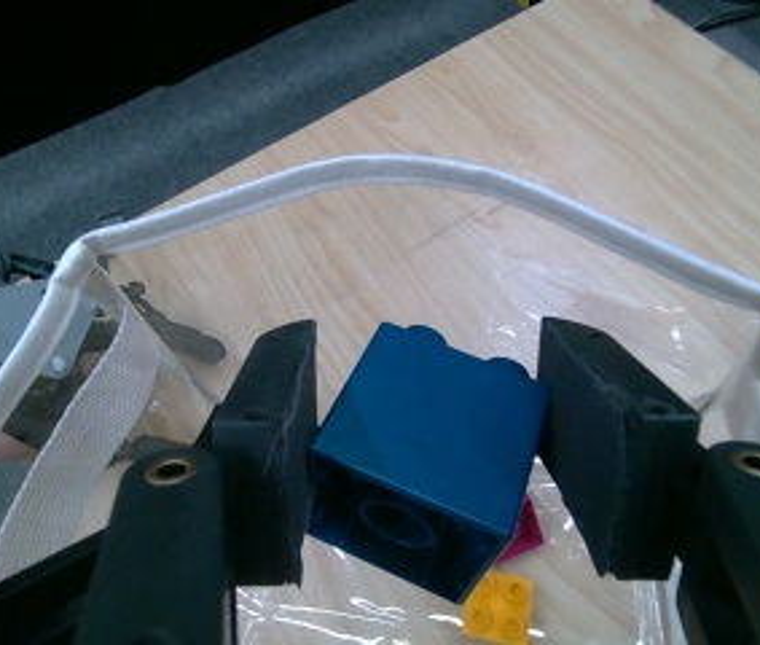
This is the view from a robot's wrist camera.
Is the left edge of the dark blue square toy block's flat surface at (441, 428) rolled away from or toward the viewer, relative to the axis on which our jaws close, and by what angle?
toward by 6°
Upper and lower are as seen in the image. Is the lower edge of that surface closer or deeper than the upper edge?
closer
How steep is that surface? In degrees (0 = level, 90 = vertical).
20°
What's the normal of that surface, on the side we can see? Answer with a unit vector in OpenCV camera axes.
[0.12, -0.67, -0.73]
